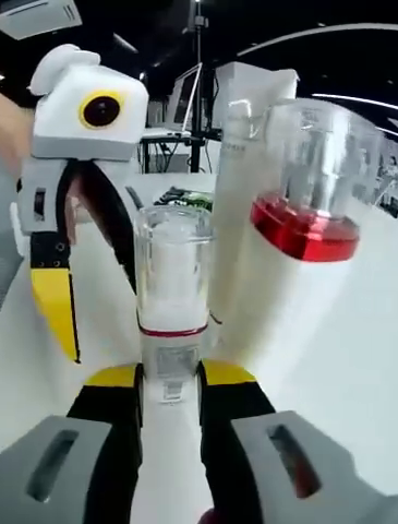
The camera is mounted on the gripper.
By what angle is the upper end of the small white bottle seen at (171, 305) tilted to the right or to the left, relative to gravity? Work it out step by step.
Ends: upper (173, 206); lower (170, 402)
Axis, lower to upper (right, down, forward): (0.06, -0.93, -0.38)
Up: (0.10, -0.83, -0.55)
Result: 1 deg left
